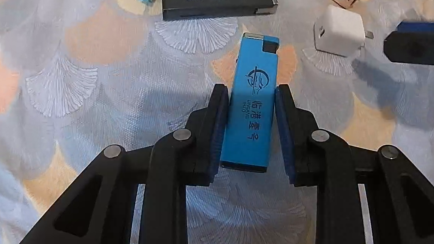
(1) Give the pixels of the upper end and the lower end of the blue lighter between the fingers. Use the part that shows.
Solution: (261, 35) and (240, 170)
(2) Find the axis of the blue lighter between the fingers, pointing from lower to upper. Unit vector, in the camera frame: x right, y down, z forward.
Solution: x=0.20, y=-0.96, z=0.20
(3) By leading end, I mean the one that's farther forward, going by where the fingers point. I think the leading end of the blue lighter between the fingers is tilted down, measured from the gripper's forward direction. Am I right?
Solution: No
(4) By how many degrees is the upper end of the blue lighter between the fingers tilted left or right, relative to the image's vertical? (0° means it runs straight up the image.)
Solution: Right by 9 deg
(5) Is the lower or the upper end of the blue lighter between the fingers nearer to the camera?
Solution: The lower end
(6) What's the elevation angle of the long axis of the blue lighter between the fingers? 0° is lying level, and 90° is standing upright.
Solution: 2 deg
